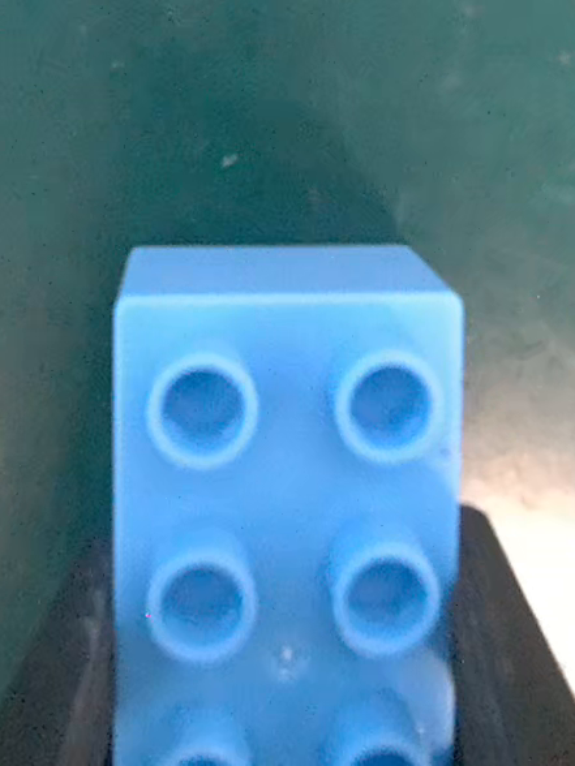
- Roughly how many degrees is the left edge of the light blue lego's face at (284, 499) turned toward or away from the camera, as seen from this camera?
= Toward the camera by 5°
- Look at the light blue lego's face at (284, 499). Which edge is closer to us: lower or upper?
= The upper edge
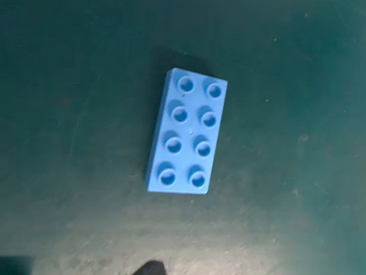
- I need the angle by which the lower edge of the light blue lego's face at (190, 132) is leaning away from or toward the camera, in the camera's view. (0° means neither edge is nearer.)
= Away from the camera by 5°
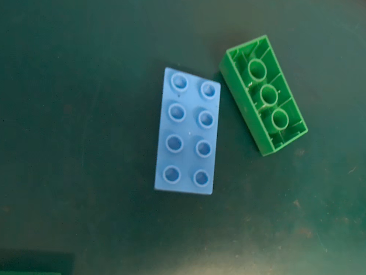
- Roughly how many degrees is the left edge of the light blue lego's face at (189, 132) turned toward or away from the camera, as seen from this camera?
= Toward the camera by 9°
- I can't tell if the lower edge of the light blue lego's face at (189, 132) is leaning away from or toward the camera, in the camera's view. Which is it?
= Toward the camera
